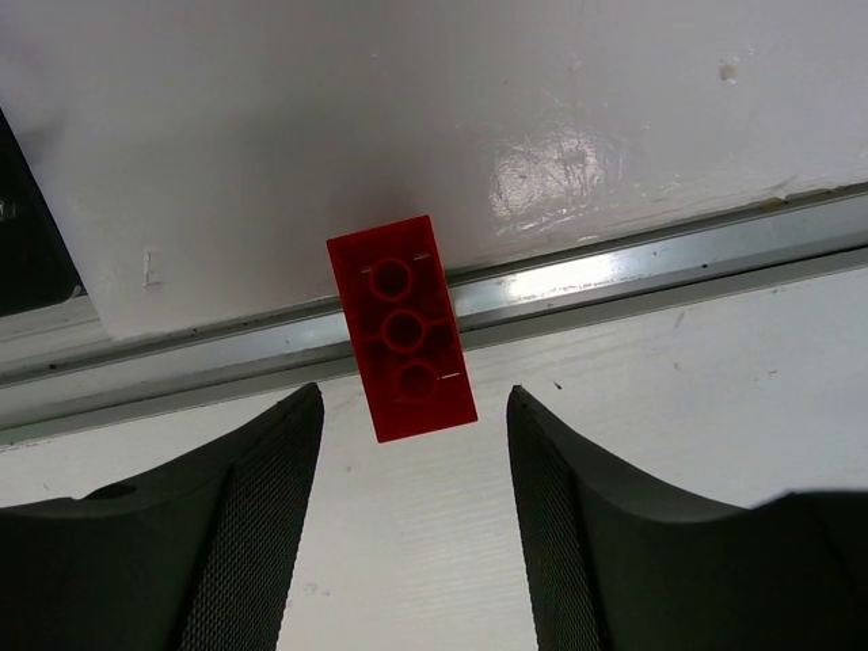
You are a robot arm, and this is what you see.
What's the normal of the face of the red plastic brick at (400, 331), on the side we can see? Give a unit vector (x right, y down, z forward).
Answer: [-0.01, 0.11, -0.99]
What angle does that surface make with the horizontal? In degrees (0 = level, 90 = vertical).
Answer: 17 degrees
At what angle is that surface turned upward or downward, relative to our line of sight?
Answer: down by 7 degrees
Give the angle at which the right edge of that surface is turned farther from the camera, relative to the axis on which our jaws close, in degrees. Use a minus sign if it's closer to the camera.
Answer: 0
